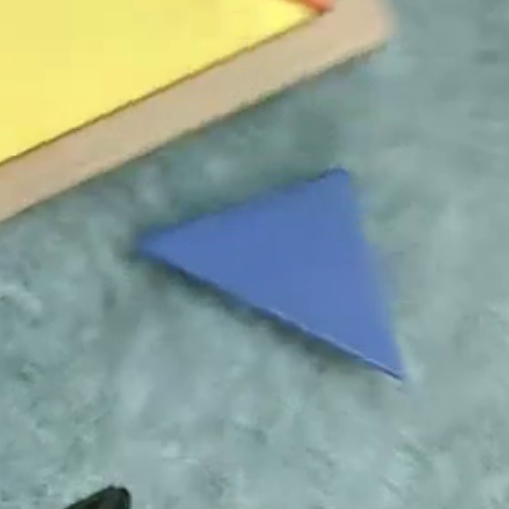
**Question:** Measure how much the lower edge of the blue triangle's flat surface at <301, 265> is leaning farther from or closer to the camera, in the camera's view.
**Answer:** Closer to the camera by 2°

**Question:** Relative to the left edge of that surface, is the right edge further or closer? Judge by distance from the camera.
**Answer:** Further

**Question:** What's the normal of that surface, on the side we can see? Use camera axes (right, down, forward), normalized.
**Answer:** [0.18, -0.04, -0.98]

